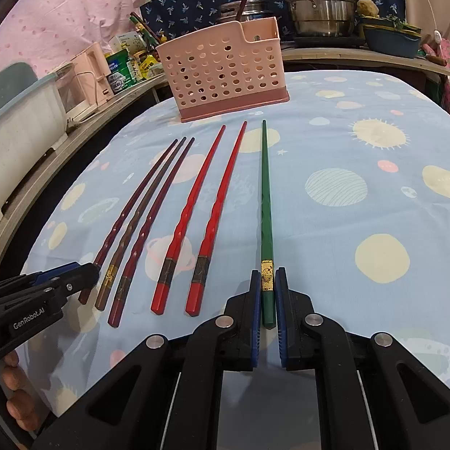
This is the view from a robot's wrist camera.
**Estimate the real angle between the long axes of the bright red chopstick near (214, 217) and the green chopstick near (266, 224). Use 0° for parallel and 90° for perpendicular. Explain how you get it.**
Ends: upper (245, 121); lower (191, 316)
Axis, lower to upper (right, down, forward): (0.18, -0.77, 0.61)
Other ends: upper (264, 120); lower (268, 328)
Other axis, lower to upper: (0.11, -0.74, 0.66)
Result: 5°

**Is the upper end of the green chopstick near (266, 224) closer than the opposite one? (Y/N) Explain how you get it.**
Ends: upper (264, 120); lower (268, 328)
Axis, lower to upper (right, down, forward): (0.11, -0.74, 0.66)
Result: N

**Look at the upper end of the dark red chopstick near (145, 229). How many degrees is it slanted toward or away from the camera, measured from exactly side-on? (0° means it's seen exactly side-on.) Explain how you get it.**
Ends: upper (193, 137); lower (112, 326)
Axis, lower to upper (right, down, forward): (0.17, -0.78, 0.61)
Result: away from the camera by 37°

